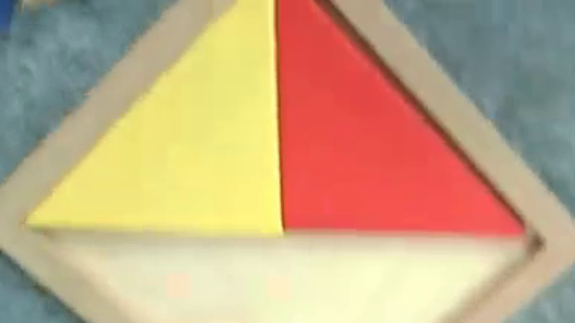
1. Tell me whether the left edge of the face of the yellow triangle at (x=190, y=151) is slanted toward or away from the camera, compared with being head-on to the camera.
Away from the camera
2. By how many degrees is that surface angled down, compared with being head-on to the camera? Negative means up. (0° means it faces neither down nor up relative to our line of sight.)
-1
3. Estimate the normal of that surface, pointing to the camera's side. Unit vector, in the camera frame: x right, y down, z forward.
x=-0.22, y=-0.01, z=-0.98
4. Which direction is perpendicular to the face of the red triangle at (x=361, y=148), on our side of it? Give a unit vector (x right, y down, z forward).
x=-0.21, y=0.01, z=-0.98
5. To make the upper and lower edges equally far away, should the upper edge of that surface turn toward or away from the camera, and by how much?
Turn it 1 degree toward the camera
